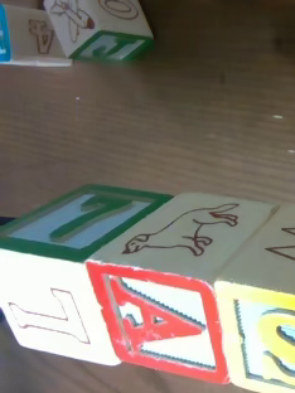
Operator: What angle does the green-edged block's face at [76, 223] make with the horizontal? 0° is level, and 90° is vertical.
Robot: 74 deg
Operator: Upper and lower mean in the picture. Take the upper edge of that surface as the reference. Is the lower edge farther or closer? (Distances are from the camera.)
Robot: Closer
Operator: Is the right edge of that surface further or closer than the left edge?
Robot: Closer
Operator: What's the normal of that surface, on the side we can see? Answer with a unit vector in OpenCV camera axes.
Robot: x=-0.25, y=-0.87, z=-0.43
